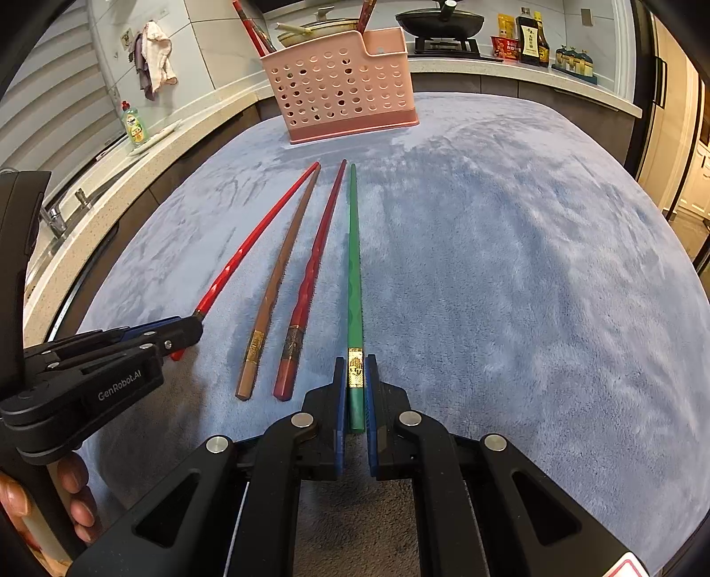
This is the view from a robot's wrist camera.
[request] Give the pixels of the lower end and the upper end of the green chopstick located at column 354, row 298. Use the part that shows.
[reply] column 357, row 433 and column 352, row 164
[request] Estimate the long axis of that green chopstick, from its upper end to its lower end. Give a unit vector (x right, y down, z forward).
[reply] x=0.01, y=0.75, z=-0.67
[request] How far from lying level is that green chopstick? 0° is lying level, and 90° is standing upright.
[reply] 2 deg
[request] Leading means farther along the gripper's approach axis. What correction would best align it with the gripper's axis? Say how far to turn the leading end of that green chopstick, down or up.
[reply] Turn it down by 35 deg
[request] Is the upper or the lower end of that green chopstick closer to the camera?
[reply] The lower end
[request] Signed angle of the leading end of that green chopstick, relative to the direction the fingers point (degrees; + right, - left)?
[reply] -1
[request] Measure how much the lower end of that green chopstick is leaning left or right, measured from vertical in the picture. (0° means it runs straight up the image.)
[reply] Right by 1 deg
